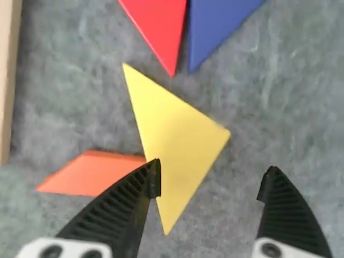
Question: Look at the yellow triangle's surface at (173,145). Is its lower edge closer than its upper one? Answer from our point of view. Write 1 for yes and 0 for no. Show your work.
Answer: Normal (right, down, forward): (0.08, 0.26, -0.96)
Result: 0

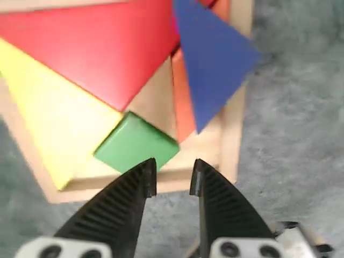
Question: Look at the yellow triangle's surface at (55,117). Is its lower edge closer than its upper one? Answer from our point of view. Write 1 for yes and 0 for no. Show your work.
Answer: Normal (right, down, forward): (0.05, 0.58, -0.81)
Result: 0

